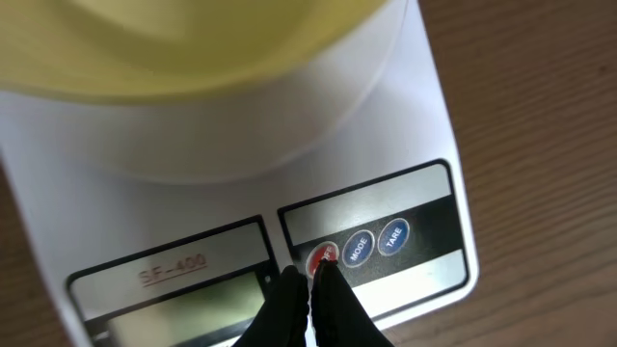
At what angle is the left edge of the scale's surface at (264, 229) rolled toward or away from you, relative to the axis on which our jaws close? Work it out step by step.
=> Normal (right, down, forward): x=0.16, y=0.10, z=-0.98
Line between the fingertips: x=1.00, y=0.01, z=-0.01
Result: Toward by 10°
